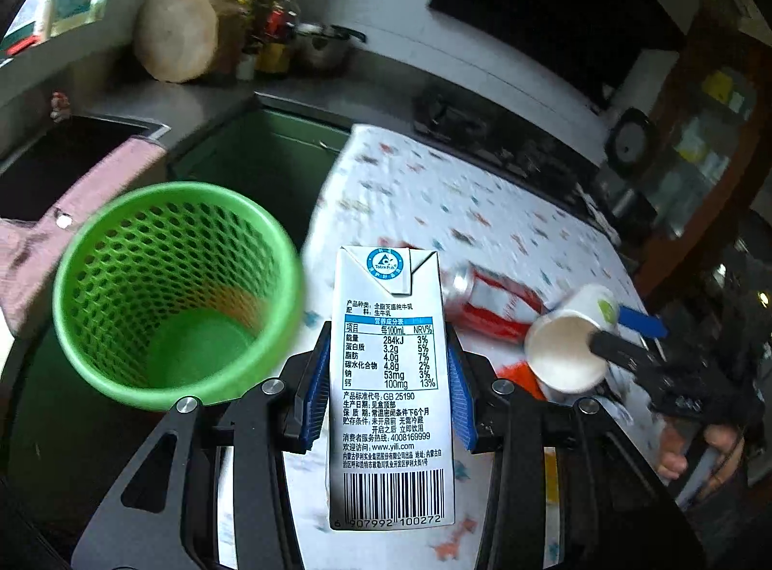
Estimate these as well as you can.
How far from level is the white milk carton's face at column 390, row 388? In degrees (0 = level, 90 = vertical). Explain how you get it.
Normal (right, down, forward): (0.12, -0.46, -0.88)
Up: (0.32, -0.61, -0.72)
Result: 17°.
